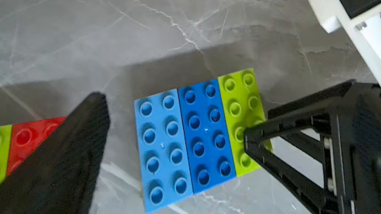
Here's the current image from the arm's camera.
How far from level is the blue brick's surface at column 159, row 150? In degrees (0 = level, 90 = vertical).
1 degree
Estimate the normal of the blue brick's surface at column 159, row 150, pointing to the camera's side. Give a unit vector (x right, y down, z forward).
[0.18, -0.01, -0.98]
